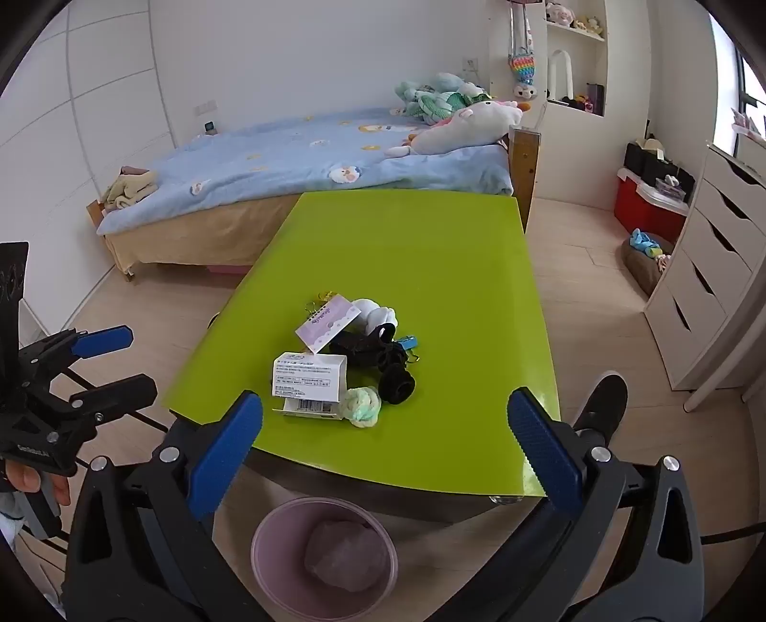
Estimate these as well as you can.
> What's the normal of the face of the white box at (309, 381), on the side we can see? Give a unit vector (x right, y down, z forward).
(-0.08, -0.25, -0.96)
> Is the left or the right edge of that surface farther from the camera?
left
